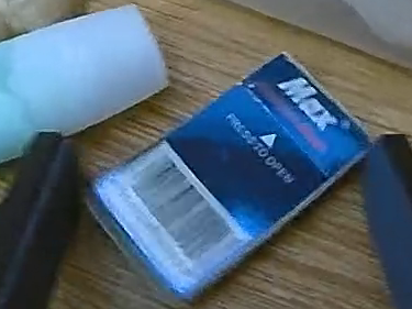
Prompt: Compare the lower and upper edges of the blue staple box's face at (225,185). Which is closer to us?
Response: The lower edge.

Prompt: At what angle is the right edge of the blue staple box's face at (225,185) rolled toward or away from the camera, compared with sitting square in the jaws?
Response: Away from the camera by 4 deg.

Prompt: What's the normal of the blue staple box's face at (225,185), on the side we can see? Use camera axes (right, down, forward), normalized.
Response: [0.06, -0.36, -0.93]

